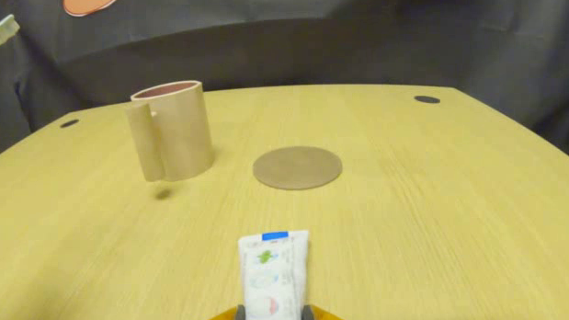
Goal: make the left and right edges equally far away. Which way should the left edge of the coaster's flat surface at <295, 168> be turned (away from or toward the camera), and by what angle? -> Turn it toward the camera by 6°.
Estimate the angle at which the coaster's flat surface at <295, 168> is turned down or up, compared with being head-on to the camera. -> Up by 60°.
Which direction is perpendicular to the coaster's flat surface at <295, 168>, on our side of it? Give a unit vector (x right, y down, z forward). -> x=-0.07, y=-0.88, z=-0.47
